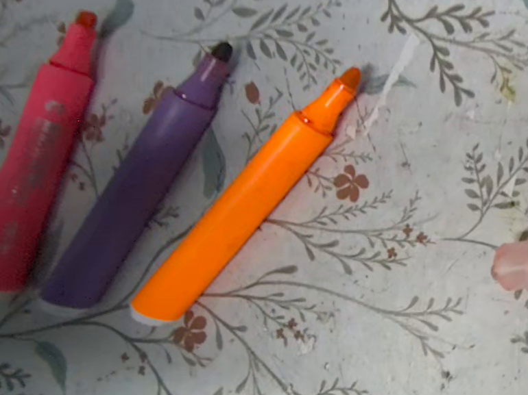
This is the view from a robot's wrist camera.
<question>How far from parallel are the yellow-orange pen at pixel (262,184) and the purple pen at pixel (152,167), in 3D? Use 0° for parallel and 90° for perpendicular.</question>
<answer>11 deg</answer>
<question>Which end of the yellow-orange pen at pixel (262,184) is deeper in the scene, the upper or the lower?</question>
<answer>lower</answer>
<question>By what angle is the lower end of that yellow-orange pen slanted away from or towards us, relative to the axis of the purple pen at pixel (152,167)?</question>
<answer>away by 7 deg</answer>
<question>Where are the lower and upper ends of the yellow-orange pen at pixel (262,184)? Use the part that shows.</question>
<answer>(143,322) and (360,71)</answer>
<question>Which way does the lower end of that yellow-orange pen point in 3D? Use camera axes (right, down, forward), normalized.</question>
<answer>x=-0.53, y=0.73, z=0.43</answer>
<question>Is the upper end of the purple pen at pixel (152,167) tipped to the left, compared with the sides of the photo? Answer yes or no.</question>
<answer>no</answer>
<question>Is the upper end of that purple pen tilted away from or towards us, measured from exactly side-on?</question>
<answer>towards</answer>
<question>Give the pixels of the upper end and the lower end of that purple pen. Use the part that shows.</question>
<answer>(227,43) and (65,309)</answer>
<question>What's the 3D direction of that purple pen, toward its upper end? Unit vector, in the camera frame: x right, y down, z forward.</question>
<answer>x=0.44, y=-0.84, z=-0.32</answer>
